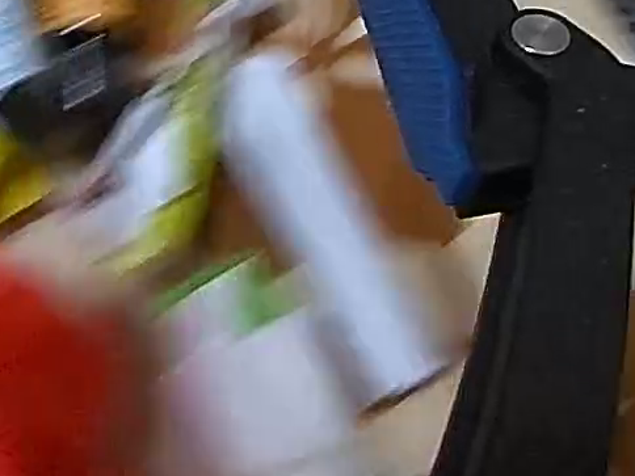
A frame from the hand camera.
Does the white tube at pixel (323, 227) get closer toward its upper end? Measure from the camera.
No

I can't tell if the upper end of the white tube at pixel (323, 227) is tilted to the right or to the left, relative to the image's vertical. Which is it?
Left

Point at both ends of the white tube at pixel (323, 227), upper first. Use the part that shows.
(234, 61) and (415, 387)

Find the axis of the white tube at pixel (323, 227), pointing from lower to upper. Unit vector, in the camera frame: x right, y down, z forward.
[-0.45, -0.87, 0.18]

